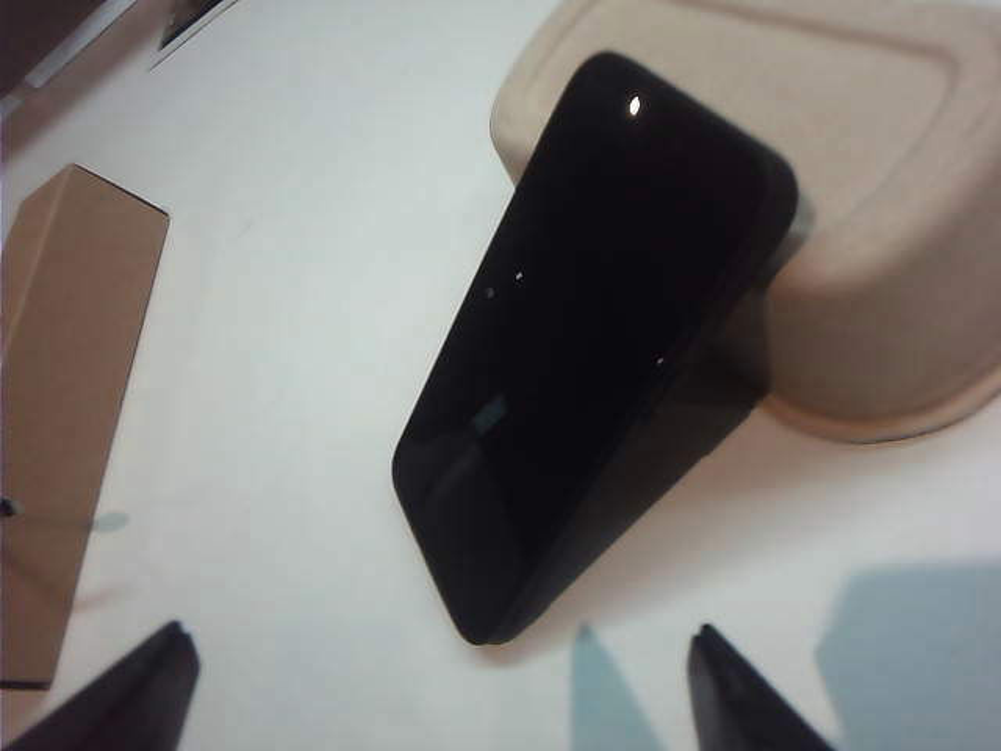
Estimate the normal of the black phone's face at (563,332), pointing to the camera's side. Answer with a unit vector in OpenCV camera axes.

[-0.75, -0.02, -0.66]

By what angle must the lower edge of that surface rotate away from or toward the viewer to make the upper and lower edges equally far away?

Turn it 5° away from the viewer

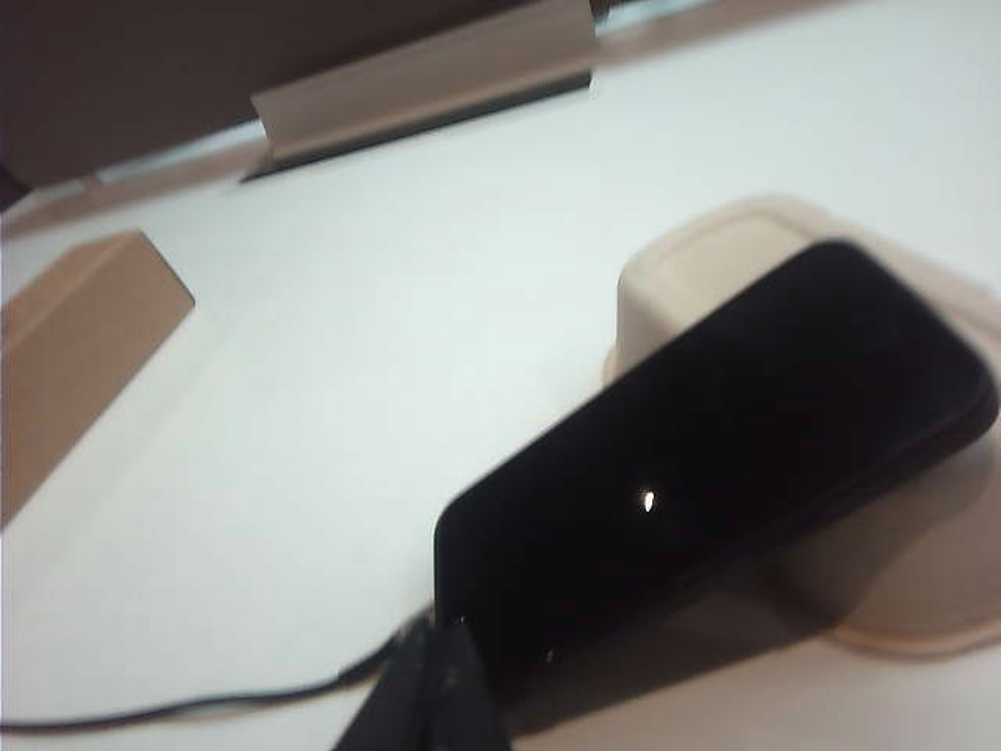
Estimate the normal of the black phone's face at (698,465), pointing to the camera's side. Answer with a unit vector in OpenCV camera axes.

[-0.63, -0.54, -0.56]

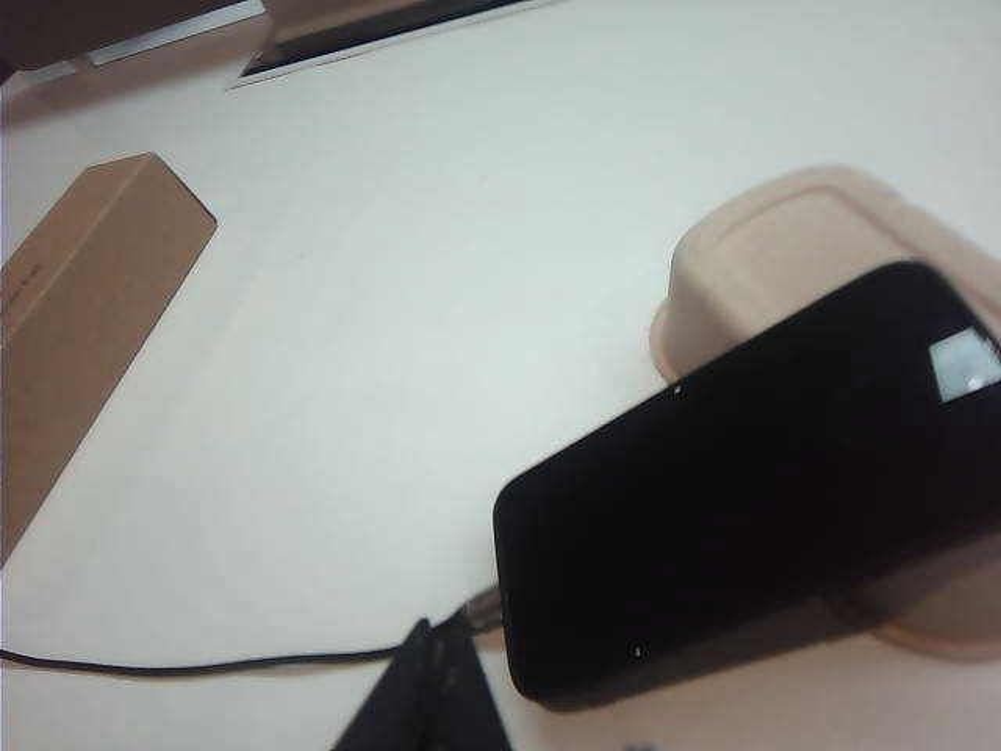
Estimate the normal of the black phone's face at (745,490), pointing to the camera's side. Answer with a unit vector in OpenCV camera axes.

[-0.64, -0.42, -0.64]

